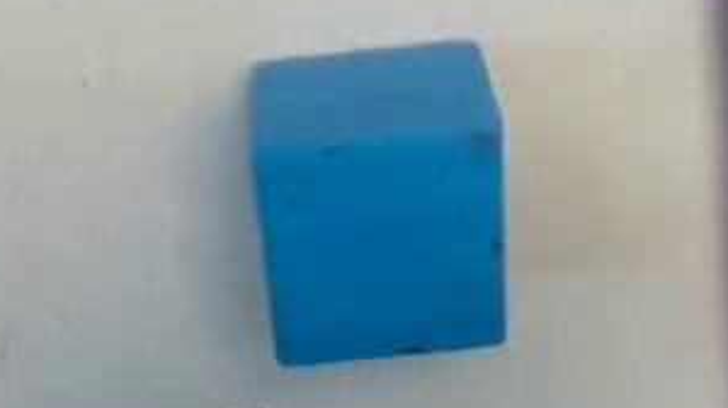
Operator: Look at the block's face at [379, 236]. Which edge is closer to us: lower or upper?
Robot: upper
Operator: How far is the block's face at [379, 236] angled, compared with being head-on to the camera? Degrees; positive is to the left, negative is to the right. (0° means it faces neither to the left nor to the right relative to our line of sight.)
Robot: -4
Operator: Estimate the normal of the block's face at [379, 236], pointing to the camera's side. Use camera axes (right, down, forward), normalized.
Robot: (0.05, 0.40, -0.92)
